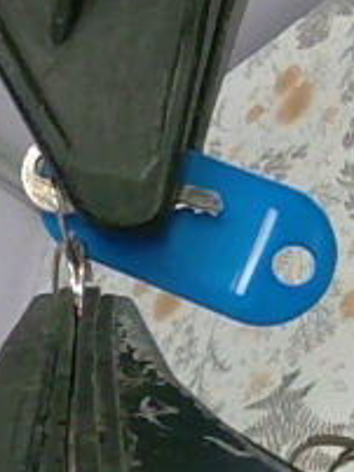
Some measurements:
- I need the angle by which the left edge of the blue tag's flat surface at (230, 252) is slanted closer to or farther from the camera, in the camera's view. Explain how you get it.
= Normal (right, down, forward): (-0.13, -0.26, -0.96)
Result: 5° farther from the camera.
